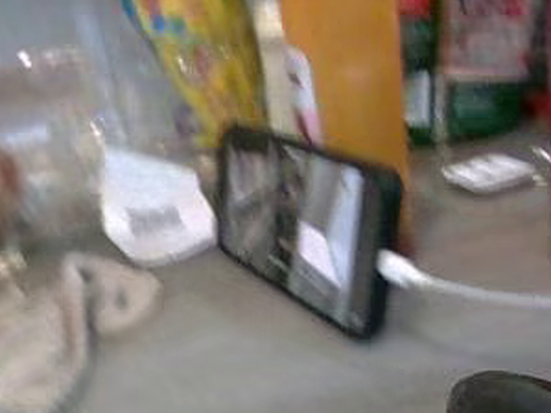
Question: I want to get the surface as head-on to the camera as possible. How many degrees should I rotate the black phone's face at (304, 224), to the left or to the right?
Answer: turn it right by 56°

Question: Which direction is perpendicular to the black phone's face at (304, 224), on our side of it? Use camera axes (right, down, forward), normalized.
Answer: (-0.85, -0.01, -0.53)

